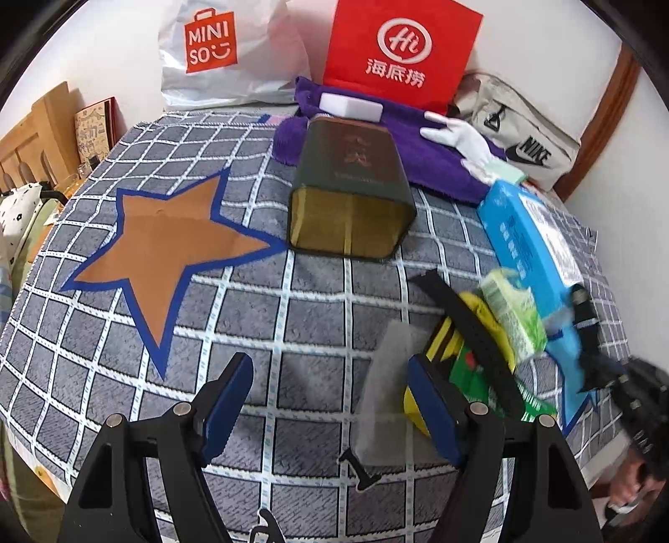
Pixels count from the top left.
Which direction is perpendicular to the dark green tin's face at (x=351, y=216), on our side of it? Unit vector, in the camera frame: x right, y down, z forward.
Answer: x=-0.04, y=0.83, z=-0.56
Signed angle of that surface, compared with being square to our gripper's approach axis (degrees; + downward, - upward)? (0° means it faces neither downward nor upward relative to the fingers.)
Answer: 45
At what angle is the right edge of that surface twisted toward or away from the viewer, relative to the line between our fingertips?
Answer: toward by 3 degrees
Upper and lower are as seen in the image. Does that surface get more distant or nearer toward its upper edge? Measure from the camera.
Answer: nearer
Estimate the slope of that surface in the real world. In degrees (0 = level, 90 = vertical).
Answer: 90 degrees
